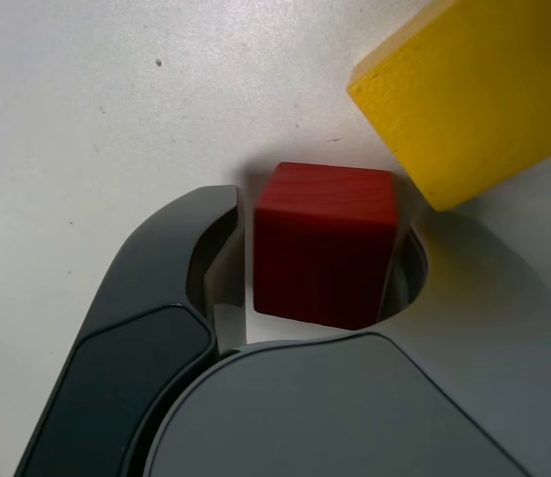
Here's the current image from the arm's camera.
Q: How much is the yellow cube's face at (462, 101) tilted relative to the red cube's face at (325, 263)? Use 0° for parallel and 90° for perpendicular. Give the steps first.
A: Normal (right, down, forward): (-0.25, 0.50, -0.83)
Other normal: (-0.21, 0.40, -0.89)
Result: 7 degrees
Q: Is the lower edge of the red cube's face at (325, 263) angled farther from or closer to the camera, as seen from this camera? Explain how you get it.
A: Normal (right, down, forward): (-0.21, 0.40, -0.89)
Result: farther
